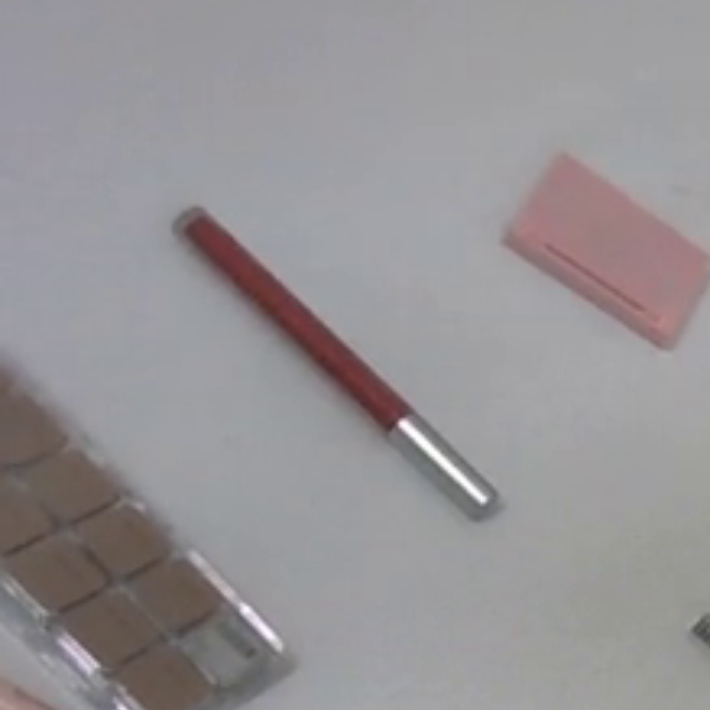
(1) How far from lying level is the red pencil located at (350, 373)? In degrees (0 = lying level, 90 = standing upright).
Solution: 0°
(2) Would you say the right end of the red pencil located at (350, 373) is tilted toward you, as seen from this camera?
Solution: yes
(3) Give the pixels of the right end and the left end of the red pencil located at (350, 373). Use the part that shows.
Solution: (493, 512) and (183, 212)
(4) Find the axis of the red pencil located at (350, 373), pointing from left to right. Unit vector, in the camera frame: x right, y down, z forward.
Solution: (0.67, 0.69, -0.28)
